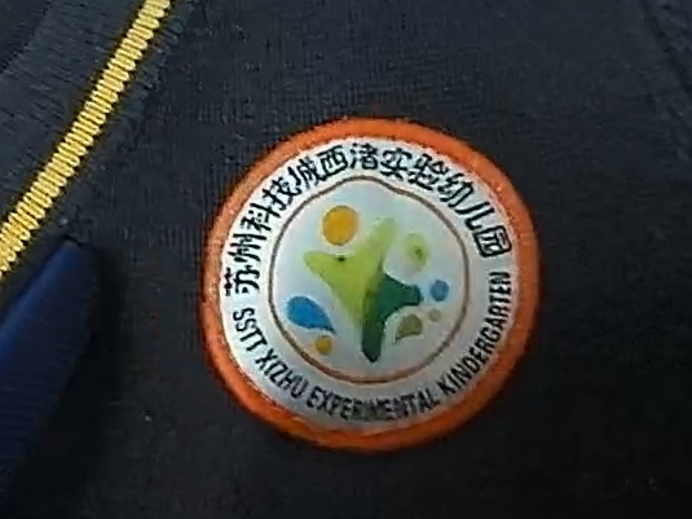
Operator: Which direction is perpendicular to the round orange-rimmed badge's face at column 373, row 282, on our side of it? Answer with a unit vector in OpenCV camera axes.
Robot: [-0.03, -0.25, -0.97]
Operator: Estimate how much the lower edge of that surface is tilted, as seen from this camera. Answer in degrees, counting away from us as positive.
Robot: -13
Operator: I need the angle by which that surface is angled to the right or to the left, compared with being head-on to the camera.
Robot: 0 deg.
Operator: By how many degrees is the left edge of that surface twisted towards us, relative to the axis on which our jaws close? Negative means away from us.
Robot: 2
